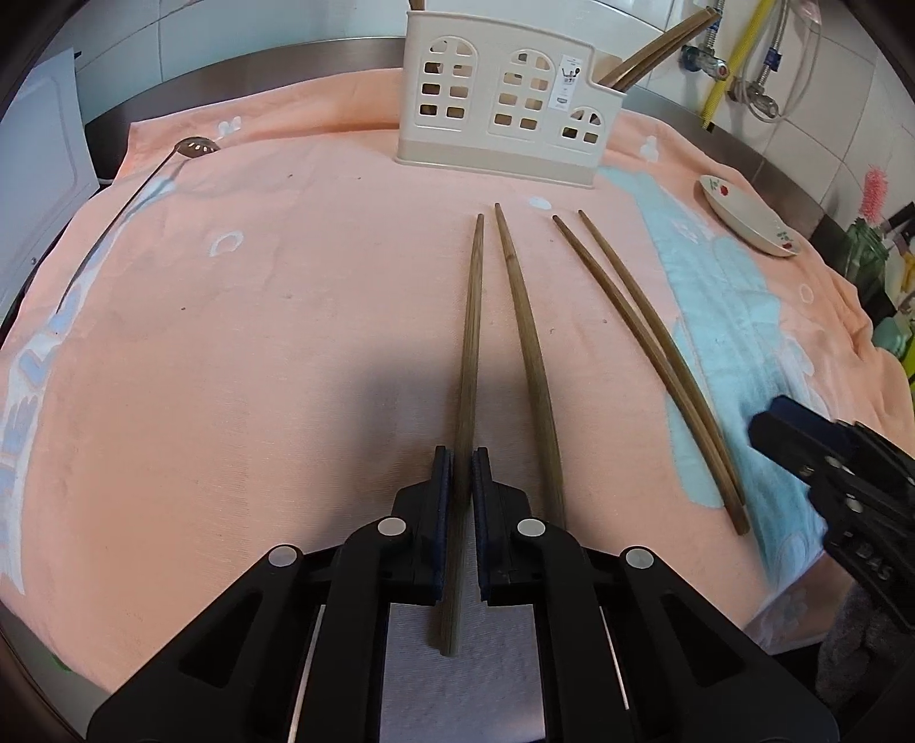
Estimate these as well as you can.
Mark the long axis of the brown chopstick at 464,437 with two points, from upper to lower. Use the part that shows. 479,213 and 447,656
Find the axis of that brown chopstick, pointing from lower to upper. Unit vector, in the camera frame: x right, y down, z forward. (0.07, -0.83, 0.56)
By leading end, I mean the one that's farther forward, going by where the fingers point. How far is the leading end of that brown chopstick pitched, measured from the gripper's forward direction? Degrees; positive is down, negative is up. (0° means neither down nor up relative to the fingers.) -40
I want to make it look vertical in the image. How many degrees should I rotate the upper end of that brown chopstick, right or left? turn it 4 deg left
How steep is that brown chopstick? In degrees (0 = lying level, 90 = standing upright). 1 deg
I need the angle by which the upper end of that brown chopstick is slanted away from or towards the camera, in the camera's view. 36 deg away
